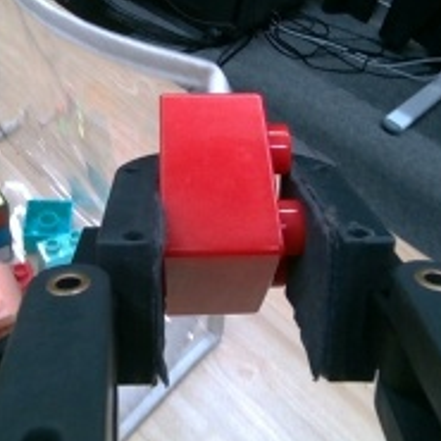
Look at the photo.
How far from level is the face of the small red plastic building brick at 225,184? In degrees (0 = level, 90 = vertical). 16 deg
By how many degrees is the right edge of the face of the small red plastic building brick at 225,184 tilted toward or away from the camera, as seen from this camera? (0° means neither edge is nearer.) away by 4 deg
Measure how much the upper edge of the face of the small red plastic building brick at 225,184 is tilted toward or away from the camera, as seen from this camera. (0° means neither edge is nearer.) away by 31 deg
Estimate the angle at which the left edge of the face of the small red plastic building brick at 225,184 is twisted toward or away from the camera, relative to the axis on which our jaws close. away by 1 deg
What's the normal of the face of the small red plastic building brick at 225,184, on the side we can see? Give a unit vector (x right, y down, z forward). [0.05, -0.45, -0.89]
